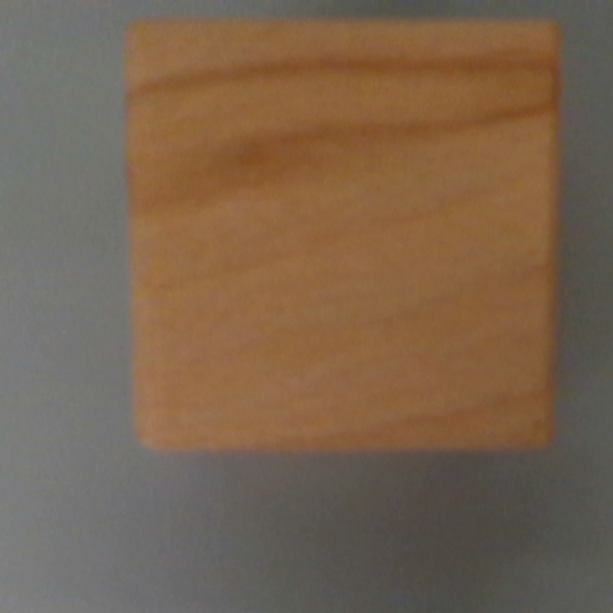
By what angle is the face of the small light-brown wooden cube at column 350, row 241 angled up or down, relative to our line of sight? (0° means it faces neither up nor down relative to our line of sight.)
Up by 7°
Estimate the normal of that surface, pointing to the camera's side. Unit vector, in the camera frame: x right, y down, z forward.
(-0.02, -0.07, -1.00)
